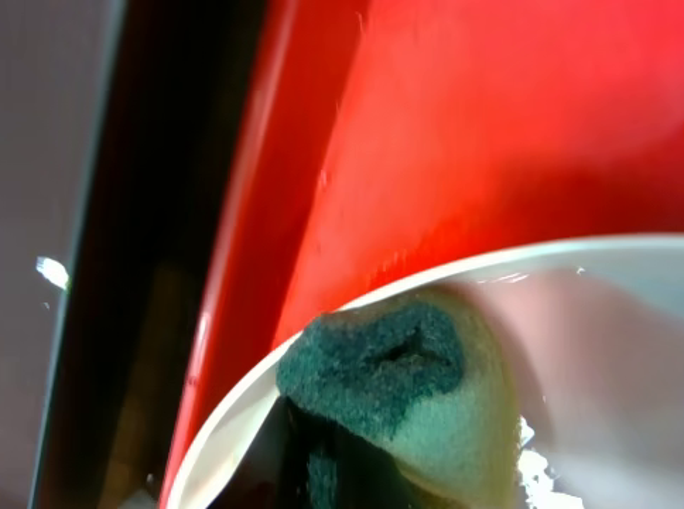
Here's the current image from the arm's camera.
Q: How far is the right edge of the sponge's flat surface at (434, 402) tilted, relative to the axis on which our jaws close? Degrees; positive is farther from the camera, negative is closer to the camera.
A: 23
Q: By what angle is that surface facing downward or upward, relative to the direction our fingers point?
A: up by 30°
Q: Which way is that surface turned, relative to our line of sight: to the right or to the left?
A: right
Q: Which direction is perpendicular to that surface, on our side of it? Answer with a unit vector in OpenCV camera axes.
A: x=0.43, y=-0.06, z=-0.90
